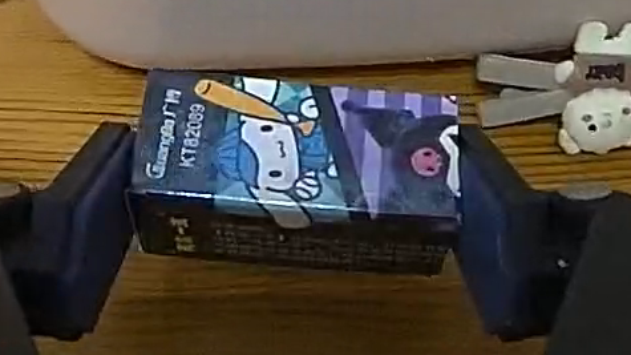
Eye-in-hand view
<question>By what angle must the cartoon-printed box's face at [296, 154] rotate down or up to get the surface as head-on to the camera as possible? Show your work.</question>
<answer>Normal (right, down, forward): (0.05, -0.52, -0.85)
Result: Turn it 33° down</answer>
